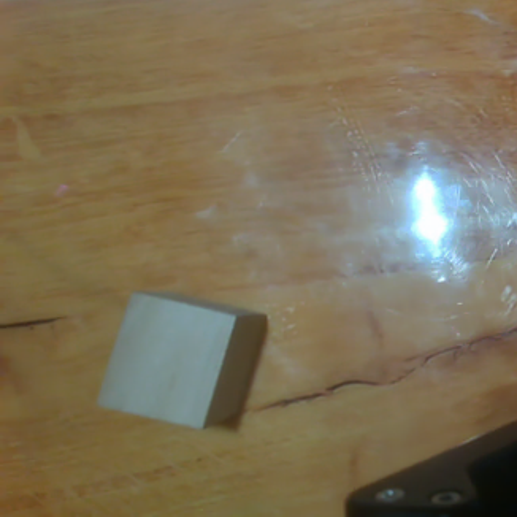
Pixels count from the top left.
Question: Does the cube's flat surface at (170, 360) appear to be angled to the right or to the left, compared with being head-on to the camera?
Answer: Left

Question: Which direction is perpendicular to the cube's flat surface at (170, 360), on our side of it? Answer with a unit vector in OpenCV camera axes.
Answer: (-0.30, -0.05, -0.95)

